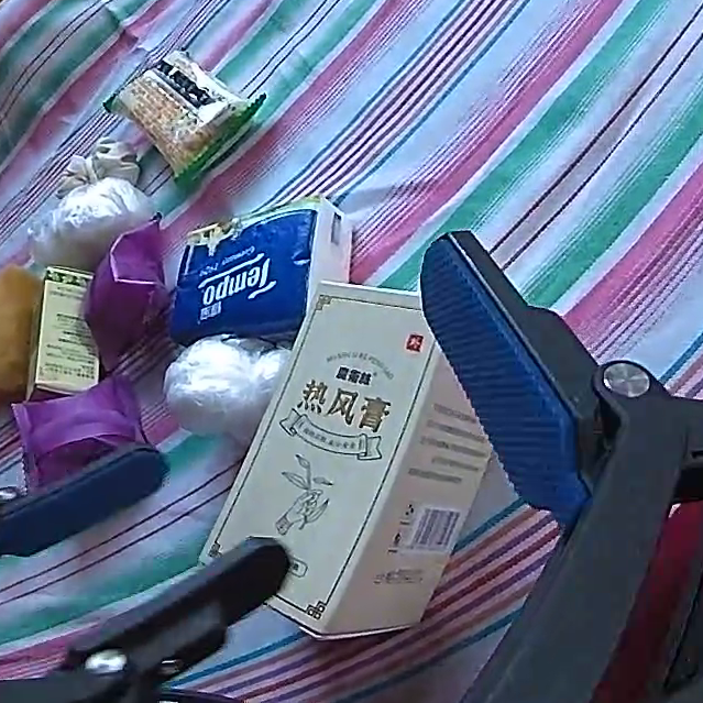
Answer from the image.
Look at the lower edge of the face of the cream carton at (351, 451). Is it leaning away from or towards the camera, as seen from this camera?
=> towards
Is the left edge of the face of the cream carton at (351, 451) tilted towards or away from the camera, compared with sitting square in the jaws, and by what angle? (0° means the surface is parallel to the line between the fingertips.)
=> away by 47°
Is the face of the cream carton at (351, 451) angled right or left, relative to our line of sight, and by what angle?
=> left by 33°
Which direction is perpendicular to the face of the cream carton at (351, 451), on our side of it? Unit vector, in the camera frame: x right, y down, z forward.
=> x=-0.55, y=-0.24, z=-0.80
